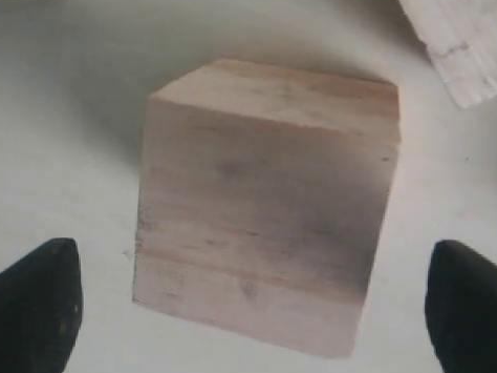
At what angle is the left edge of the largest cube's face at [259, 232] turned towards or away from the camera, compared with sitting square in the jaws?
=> 15 degrees away from the camera
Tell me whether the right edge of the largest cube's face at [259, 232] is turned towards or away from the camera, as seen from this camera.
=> towards the camera
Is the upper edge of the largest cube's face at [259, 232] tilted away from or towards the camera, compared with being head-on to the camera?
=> towards the camera
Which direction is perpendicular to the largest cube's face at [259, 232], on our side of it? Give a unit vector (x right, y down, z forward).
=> [-0.26, 0.37, -0.89]
